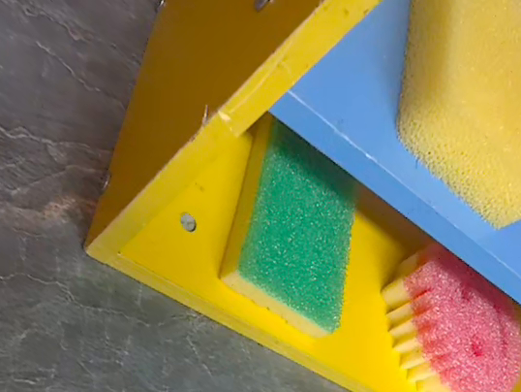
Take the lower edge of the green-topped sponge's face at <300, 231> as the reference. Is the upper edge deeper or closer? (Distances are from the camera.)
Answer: deeper
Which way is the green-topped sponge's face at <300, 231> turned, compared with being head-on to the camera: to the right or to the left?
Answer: to the right
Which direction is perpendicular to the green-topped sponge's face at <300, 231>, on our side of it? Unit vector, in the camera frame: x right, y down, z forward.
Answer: [0.57, -0.43, -0.70]
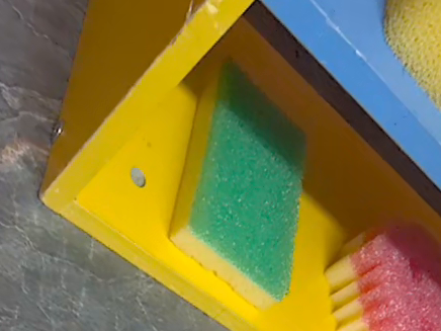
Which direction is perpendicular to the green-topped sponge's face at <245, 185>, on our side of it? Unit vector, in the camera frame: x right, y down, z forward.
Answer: [0.64, -0.50, -0.59]
